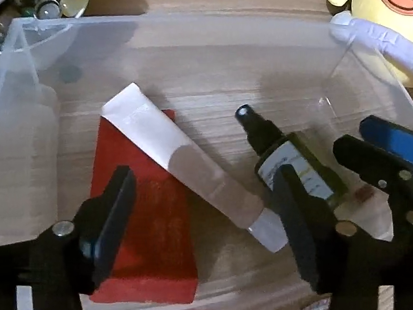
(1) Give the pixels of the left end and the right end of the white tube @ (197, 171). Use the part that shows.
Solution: (112, 95) and (286, 242)
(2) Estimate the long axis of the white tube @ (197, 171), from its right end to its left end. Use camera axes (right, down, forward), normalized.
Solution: (-0.76, -0.63, 0.19)
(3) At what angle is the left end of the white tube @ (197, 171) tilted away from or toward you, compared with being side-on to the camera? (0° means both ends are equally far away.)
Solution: away from me by 12°
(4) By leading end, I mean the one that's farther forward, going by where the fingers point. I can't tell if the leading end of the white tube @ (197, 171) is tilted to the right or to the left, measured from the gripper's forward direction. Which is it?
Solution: to the left
